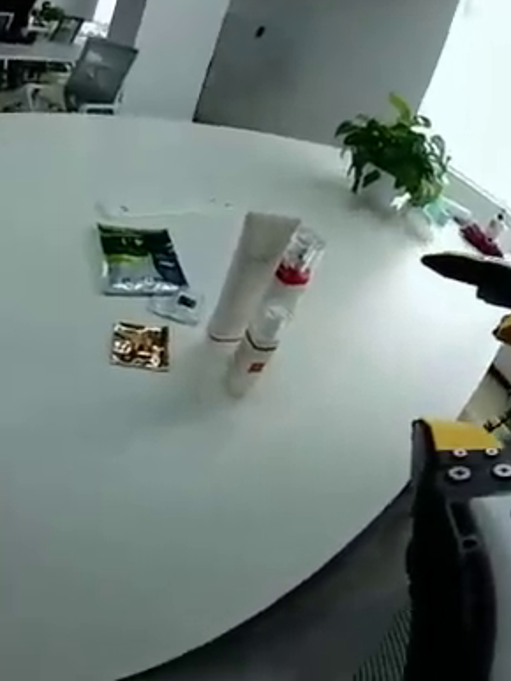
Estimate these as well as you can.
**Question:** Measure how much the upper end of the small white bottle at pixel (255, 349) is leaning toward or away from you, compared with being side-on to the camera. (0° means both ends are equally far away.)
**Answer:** 37 deg toward.

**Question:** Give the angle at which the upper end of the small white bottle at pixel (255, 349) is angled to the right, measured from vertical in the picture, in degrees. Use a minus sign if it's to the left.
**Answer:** 29

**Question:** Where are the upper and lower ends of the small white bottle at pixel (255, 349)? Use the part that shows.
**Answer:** (279, 305) and (230, 393)

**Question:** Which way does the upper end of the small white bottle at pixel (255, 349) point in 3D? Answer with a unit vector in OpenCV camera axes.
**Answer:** [0.39, -0.72, -0.58]

